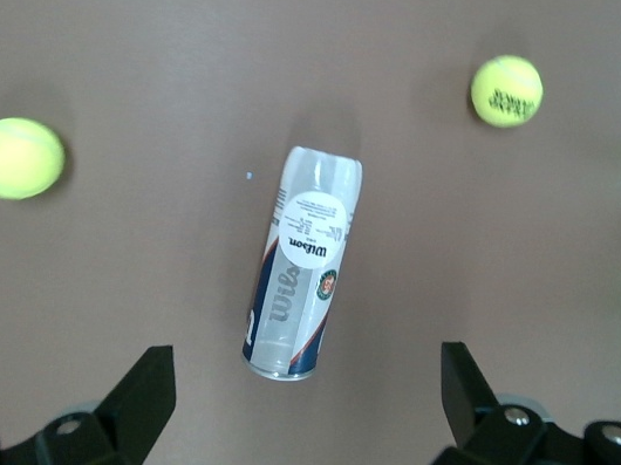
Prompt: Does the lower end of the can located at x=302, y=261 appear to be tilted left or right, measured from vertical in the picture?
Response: left

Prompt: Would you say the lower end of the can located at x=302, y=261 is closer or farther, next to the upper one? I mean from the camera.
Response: farther

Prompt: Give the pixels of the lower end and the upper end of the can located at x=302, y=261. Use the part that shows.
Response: x=273, y=378 and x=329, y=153

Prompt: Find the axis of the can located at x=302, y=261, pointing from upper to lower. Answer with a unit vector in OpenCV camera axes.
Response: x=-0.24, y=0.96, z=0.17

